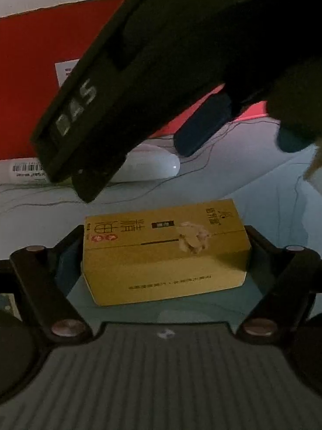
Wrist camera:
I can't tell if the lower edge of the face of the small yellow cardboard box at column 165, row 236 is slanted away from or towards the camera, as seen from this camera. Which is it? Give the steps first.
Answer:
Normal (right, down, forward): [-0.02, -0.67, -0.75]
Result: towards the camera
